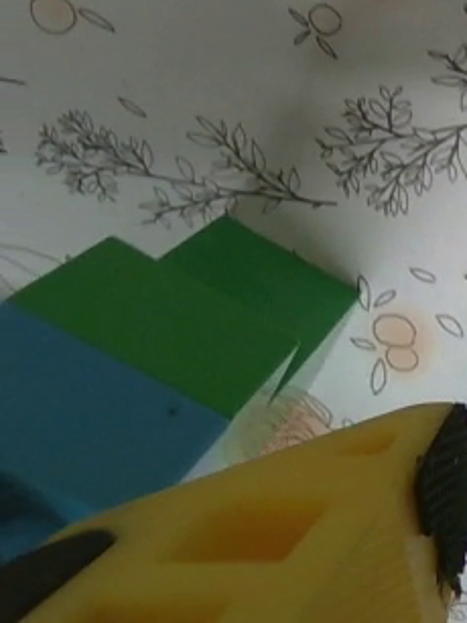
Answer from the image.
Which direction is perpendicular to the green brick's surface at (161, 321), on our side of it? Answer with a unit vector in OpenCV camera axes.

x=0.15, y=-0.65, z=-0.75

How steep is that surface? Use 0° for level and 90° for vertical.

80°

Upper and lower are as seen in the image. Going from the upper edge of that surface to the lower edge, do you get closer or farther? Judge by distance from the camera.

Closer

